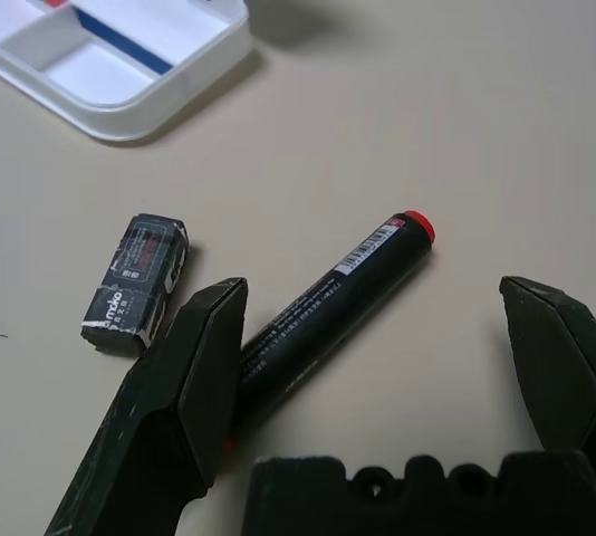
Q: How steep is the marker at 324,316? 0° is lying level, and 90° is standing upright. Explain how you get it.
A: Ends: right 424,217; left 218,422
Axis, left to right (right, down, forward): [0.71, -0.65, 0.29]
Up: [0.04, -0.48, -0.88]
Result: 5°.
